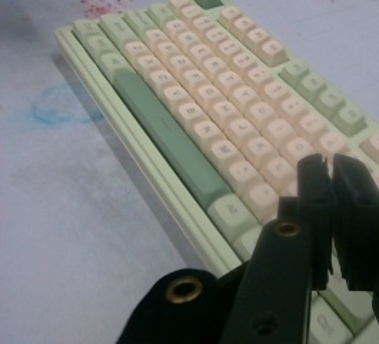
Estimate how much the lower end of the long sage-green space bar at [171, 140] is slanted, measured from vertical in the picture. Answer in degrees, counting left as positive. -38
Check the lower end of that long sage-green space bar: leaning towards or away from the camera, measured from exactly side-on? towards the camera
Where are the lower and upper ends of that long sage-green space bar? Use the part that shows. [218, 200] and [117, 71]
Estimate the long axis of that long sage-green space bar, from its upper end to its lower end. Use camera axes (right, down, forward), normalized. (0.49, 0.67, -0.56)
